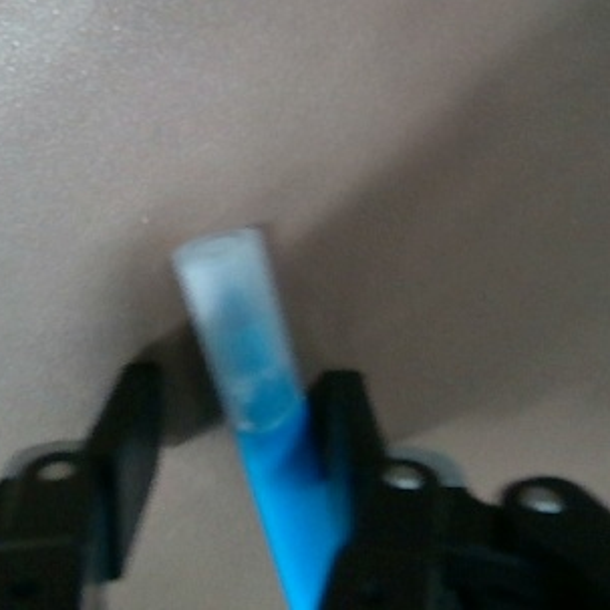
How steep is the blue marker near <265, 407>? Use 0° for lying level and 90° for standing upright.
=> 8°
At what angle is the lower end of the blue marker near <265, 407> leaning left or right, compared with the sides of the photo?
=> 16° right
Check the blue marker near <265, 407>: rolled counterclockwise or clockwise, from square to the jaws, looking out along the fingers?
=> counterclockwise
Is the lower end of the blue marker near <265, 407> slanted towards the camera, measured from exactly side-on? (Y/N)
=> N
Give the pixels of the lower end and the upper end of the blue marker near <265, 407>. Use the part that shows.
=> <324, 605> and <214, 234>
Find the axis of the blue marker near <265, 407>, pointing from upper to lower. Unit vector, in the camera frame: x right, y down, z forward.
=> [0.27, 0.92, 0.30]
